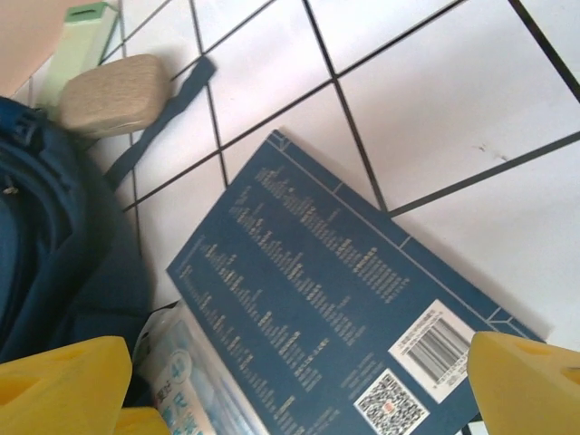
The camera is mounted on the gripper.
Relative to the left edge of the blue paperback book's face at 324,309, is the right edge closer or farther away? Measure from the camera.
Closer.
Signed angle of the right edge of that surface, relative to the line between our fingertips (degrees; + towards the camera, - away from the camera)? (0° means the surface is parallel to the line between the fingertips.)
28
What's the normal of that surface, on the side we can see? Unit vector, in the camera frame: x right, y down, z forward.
x=-0.49, y=-0.25, z=-0.83
